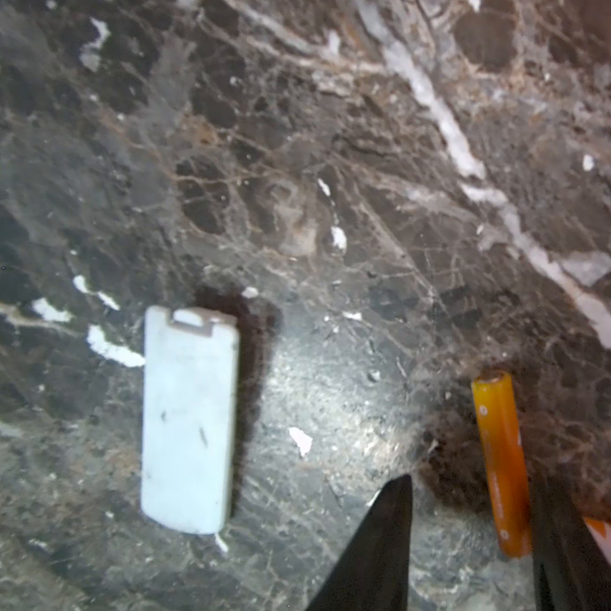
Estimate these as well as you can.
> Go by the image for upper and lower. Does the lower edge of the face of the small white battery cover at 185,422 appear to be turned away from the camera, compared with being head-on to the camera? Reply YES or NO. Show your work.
Normal (right, down, forward): (-0.45, 0.26, -0.85)
Result: YES
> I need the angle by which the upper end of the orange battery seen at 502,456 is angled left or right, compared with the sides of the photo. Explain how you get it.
Ends: upper 490,371; lower 516,557
Result: left by 8°
